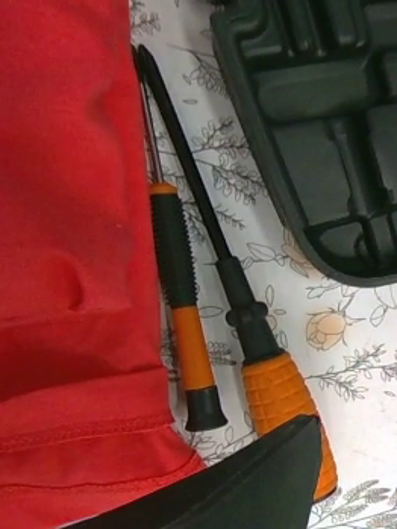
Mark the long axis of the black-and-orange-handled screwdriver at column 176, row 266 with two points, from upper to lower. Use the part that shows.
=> column 141, row 84 and column 208, row 430
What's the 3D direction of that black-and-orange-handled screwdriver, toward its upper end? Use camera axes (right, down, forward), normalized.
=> (-0.14, -0.98, 0.10)
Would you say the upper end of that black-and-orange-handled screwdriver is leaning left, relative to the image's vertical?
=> Yep.
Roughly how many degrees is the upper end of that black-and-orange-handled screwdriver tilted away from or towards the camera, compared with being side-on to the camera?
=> 6 degrees away.
